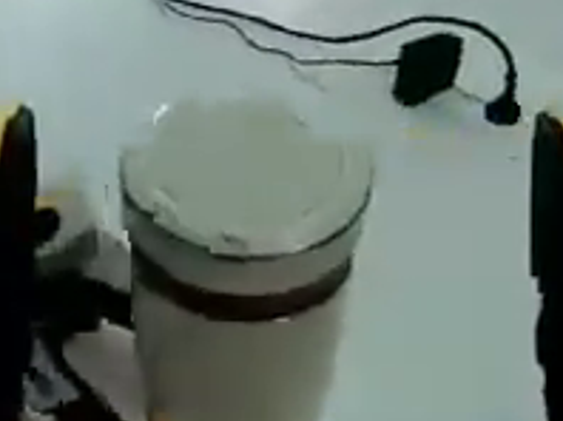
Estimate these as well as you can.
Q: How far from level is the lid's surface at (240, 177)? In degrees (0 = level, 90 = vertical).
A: 13 degrees.
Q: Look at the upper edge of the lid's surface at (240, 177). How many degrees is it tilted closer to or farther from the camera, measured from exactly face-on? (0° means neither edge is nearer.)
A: Farther from the camera by 37 degrees.
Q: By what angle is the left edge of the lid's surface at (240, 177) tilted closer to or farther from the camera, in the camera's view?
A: Closer to the camera by 6 degrees.
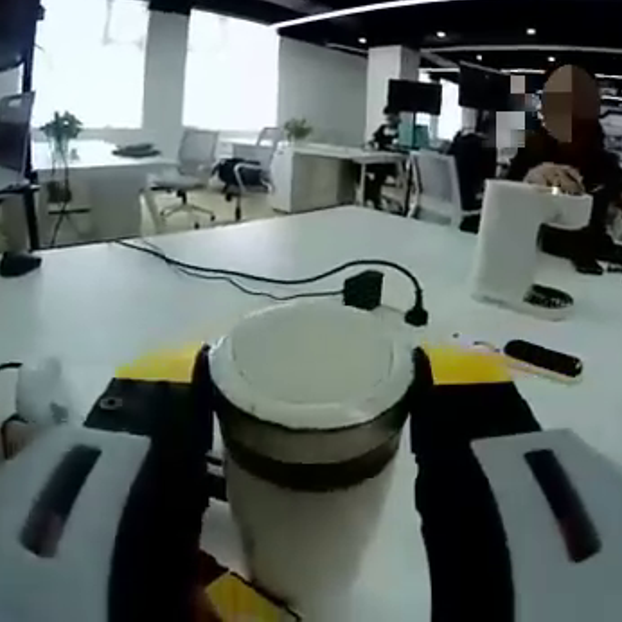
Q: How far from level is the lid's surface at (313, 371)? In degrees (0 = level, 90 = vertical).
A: 15 degrees.
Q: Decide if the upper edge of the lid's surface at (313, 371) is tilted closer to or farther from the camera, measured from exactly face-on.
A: Farther from the camera.
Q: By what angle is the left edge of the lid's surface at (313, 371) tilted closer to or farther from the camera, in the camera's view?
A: Closer to the camera by 1 degree.
